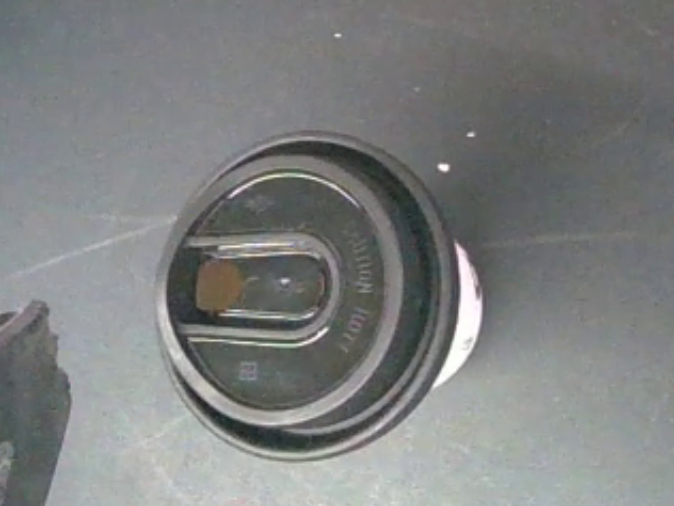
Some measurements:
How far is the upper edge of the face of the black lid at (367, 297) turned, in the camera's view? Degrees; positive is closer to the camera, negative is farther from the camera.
-4

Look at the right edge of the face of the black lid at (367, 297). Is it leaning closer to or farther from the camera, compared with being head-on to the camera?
Closer to the camera.

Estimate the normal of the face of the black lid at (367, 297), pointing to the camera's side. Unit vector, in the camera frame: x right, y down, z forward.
x=-0.37, y=-0.11, z=-0.92

